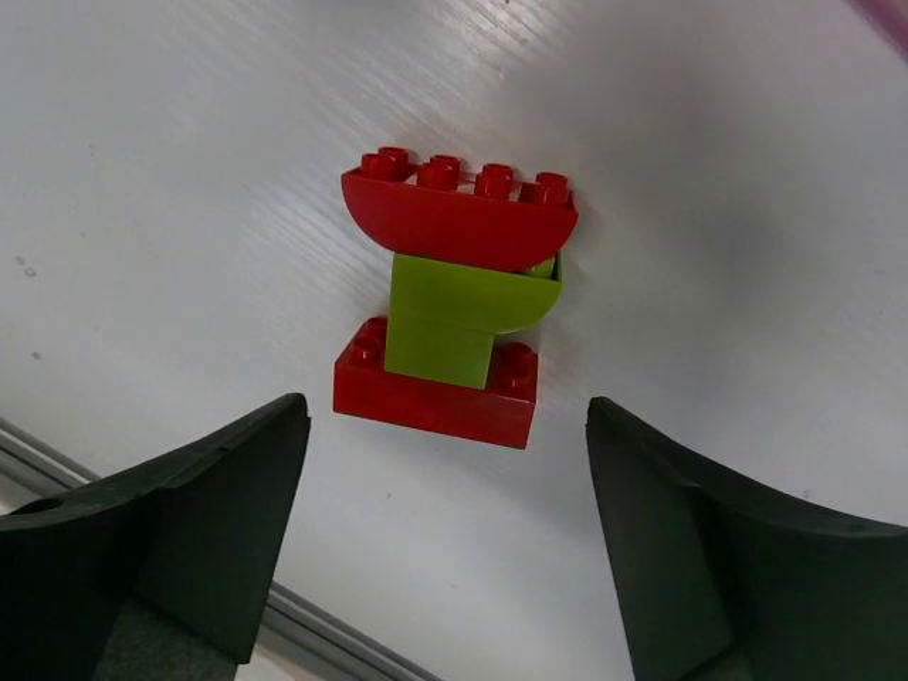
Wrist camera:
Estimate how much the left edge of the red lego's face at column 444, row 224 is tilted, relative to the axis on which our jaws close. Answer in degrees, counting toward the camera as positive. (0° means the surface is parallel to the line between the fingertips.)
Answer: -8
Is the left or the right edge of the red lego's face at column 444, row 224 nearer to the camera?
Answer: The right edge.
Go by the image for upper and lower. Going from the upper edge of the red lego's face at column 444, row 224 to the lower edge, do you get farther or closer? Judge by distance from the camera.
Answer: Farther.
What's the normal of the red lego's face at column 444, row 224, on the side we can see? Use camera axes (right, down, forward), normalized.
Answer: x=-0.16, y=0.43, z=-0.89
